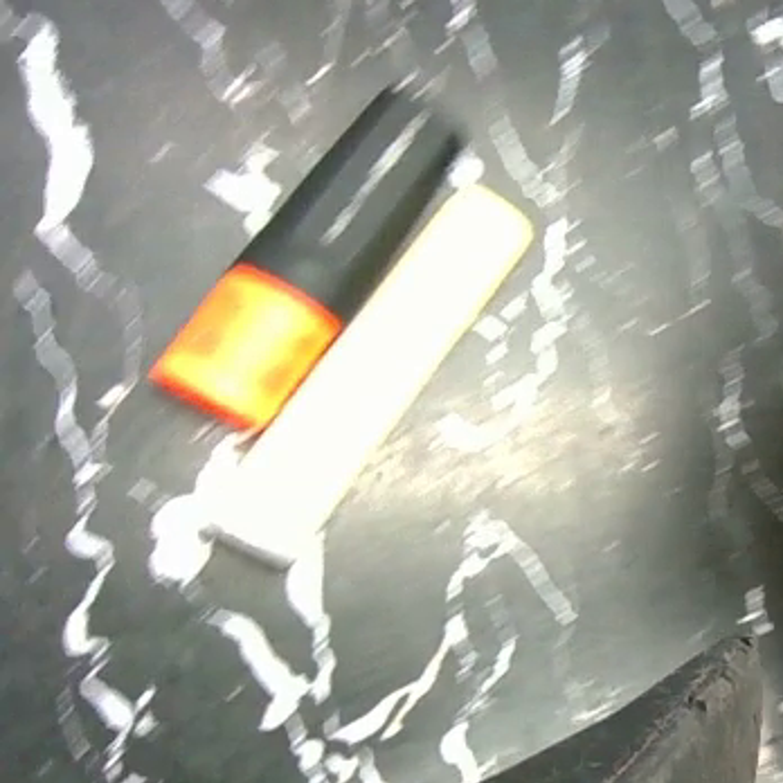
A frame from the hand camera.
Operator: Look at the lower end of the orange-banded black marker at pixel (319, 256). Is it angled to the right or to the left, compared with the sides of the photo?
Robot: left
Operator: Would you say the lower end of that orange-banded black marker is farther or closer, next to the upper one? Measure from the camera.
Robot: closer
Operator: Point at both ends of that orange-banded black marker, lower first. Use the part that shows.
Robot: (205, 409) and (430, 109)
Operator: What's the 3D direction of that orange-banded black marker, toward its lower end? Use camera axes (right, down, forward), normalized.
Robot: [-0.50, 0.81, -0.30]
